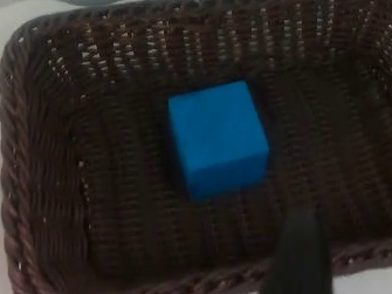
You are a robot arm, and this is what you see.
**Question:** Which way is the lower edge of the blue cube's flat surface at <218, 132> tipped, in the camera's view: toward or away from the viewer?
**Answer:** Toward the viewer

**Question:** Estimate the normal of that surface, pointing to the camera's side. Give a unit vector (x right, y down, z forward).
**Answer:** (0.00, -0.39, -0.92)

